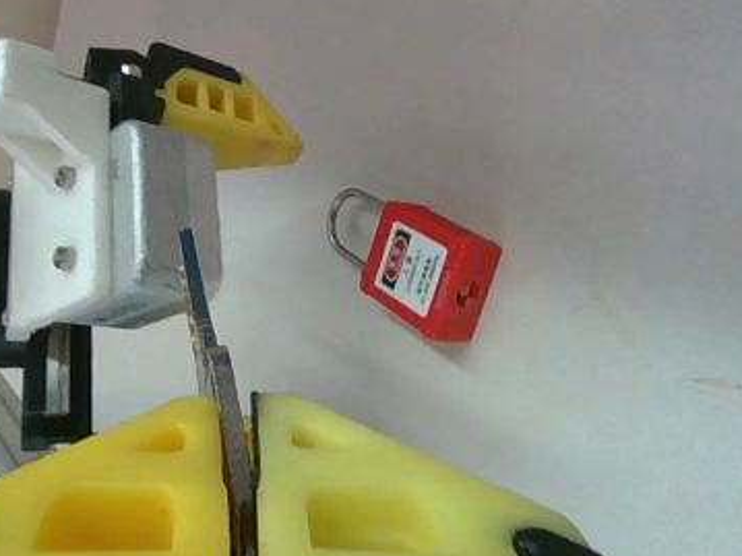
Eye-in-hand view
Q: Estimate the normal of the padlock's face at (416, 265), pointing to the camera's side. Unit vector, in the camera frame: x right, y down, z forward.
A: x=-0.74, y=-0.06, z=-0.67
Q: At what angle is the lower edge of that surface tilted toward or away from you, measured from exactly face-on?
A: toward by 5 degrees
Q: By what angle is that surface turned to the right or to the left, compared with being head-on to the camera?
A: left by 45 degrees
